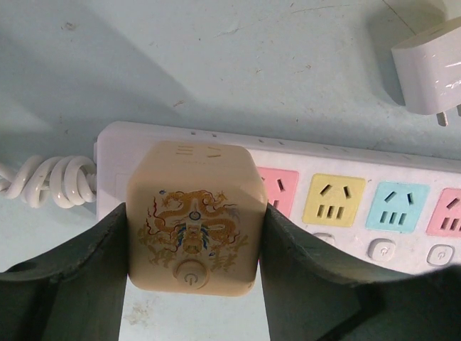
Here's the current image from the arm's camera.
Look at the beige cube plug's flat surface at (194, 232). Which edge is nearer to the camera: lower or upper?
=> upper
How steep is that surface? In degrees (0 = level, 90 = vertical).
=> 4°
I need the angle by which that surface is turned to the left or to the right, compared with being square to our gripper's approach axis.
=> 2° left
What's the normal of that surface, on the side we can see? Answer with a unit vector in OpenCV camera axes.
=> [0.07, 0.29, -0.96]
